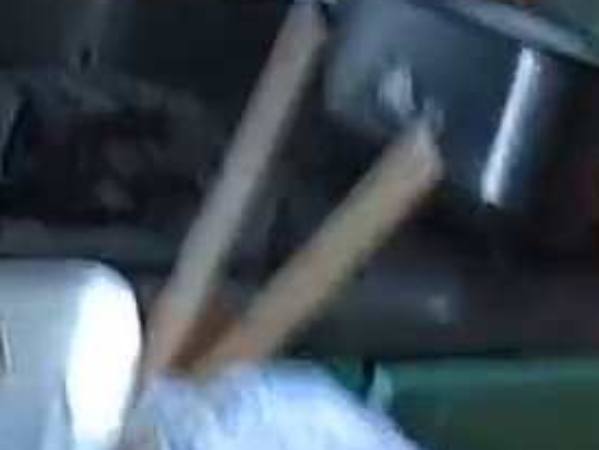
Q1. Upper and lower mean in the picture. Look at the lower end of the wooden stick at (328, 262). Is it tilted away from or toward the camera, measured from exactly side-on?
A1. away

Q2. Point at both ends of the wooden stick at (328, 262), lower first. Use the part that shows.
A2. (207, 387) and (448, 136)

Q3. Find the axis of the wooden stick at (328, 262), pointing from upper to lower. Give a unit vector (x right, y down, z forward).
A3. [-0.62, 0.66, 0.43]

